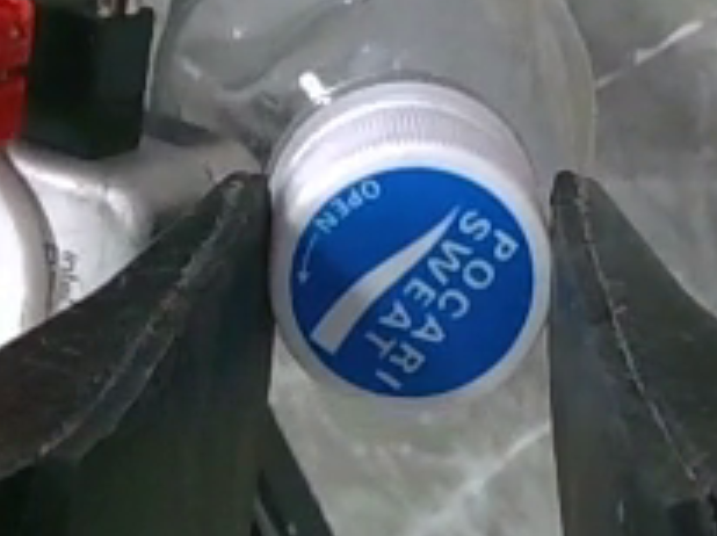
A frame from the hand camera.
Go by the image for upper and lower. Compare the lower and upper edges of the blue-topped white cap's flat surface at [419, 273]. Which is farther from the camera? Lower
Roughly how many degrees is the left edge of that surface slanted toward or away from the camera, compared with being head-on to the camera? 0 degrees
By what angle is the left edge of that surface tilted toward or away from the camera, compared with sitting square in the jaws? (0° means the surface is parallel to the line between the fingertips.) Toward by 2 degrees
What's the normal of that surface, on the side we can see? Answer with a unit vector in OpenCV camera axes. x=-0.05, y=0.37, z=-0.93
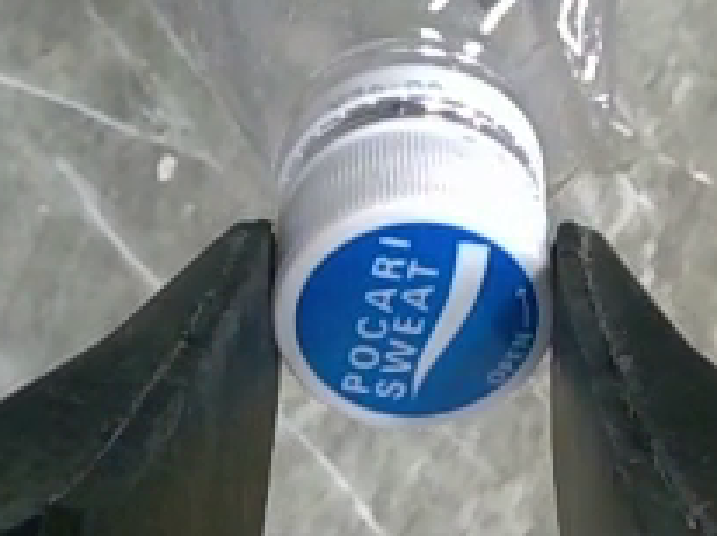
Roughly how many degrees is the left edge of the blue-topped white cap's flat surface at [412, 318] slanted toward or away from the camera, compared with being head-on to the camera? Toward by 4 degrees
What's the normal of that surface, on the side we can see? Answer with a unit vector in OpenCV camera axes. x=0.02, y=0.50, z=-0.87
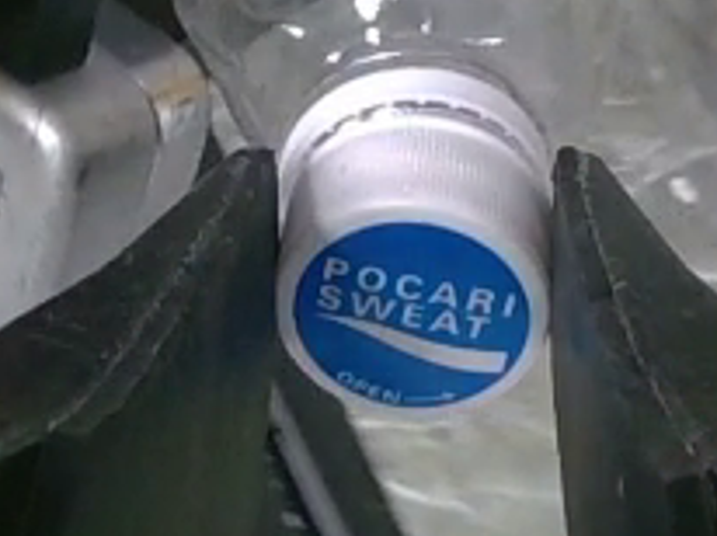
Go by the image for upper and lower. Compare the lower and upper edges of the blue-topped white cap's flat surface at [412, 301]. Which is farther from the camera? Lower
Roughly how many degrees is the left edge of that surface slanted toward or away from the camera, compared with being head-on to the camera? Away by 5 degrees
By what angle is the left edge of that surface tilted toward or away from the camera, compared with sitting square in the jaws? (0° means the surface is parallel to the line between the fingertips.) Away by 2 degrees
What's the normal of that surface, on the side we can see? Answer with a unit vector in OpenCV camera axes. x=-0.11, y=0.58, z=-0.81
